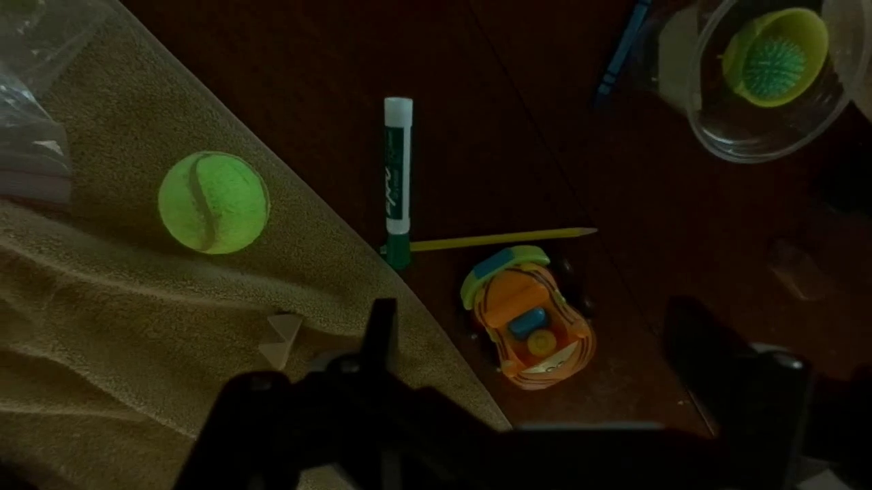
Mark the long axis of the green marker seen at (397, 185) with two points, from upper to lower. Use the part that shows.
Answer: (398, 97) and (397, 269)
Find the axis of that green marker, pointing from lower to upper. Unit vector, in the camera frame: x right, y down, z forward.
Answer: (0.03, -0.92, -0.40)
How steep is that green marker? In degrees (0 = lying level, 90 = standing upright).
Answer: 1°
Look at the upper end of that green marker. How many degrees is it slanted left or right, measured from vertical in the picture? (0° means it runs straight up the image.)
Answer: 0°
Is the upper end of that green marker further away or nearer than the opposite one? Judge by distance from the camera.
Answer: Nearer
